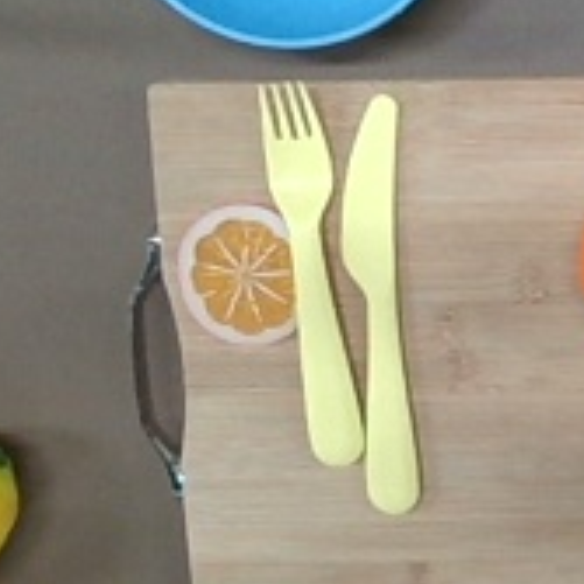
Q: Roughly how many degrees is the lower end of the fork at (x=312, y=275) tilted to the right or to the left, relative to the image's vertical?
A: to the right by 8 degrees
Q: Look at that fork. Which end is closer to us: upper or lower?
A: the upper end
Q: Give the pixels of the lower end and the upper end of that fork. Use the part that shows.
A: (x=339, y=465) and (x=286, y=83)
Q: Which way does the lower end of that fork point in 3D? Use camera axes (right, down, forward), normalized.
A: x=0.13, y=0.98, z=0.17
